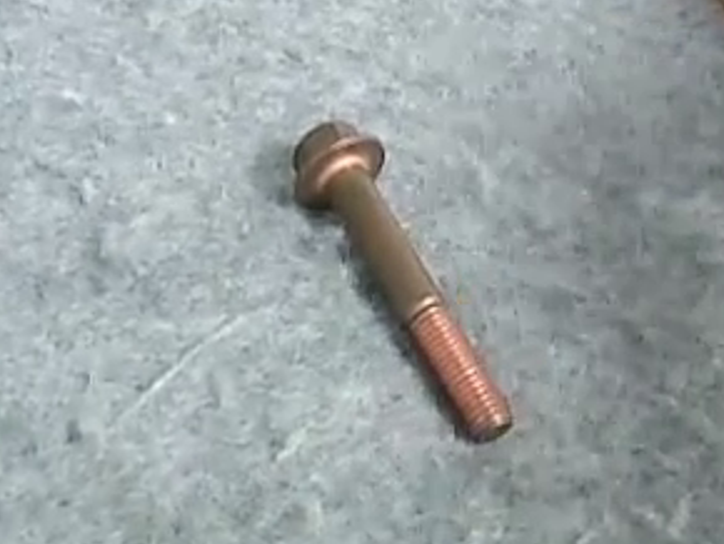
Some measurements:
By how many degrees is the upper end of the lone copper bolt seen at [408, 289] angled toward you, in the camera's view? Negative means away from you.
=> -31
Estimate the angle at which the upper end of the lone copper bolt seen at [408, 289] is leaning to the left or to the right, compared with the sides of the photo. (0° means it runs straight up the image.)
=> 31° left
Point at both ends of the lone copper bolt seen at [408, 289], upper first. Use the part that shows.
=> [312, 129] and [497, 437]
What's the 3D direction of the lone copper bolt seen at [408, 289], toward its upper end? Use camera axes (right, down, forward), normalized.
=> (-0.44, -0.72, 0.53)
